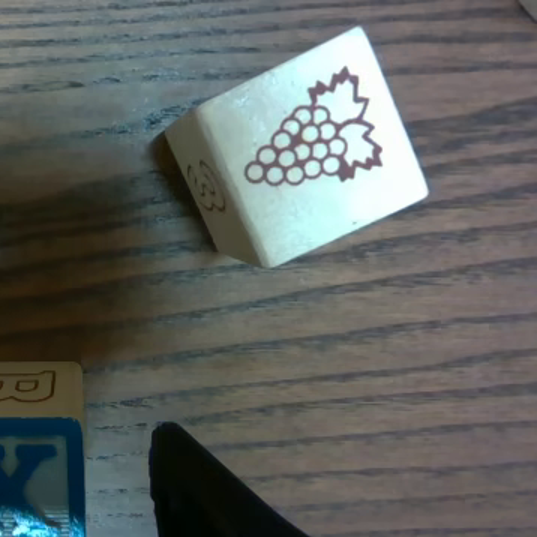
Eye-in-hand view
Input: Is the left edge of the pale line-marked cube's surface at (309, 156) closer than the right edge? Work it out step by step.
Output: Normal (right, down, forward): (0.35, 0.13, -0.93)
Result: yes
